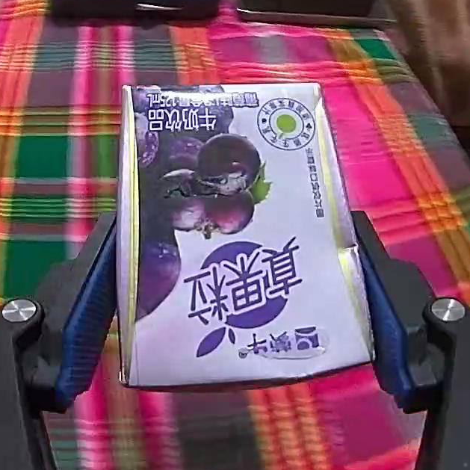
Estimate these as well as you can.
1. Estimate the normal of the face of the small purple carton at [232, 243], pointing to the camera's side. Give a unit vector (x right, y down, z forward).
[0.07, -0.26, -0.96]
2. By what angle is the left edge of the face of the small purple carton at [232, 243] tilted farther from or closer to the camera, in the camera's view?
closer to the camera by 4°
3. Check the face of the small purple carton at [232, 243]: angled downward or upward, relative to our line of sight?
upward
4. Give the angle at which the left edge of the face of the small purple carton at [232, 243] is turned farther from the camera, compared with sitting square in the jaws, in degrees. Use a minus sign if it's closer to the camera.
-3
